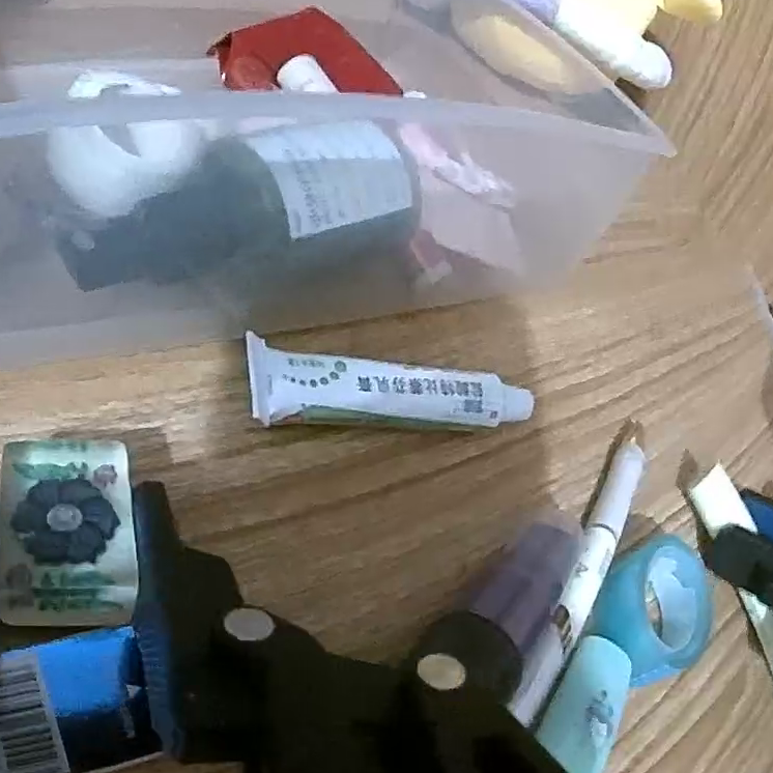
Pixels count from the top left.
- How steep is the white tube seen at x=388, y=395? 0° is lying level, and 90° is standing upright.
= 4 degrees.
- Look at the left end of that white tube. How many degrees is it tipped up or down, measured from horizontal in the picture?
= Up by 4 degrees.
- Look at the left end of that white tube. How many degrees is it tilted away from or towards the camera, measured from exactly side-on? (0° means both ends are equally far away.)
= Towards by 25 degrees.
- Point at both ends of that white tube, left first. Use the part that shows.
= x=242, y=384 and x=532, y=404
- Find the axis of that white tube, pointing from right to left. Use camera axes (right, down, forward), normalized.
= x=-0.92, y=-0.07, z=-0.39
